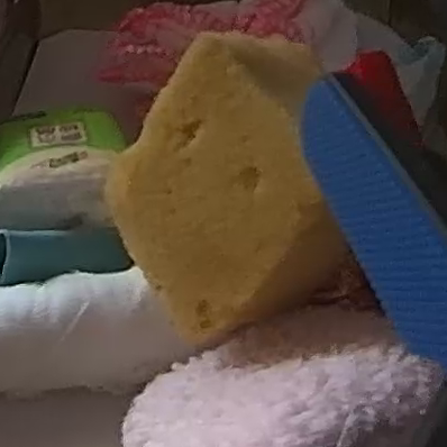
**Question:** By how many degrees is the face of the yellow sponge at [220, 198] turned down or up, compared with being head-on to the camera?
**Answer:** Down by 13°.

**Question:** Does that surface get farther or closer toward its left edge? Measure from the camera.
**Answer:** Farther.

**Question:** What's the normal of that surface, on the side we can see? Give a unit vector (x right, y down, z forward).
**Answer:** [-0.67, 0.19, -0.72]

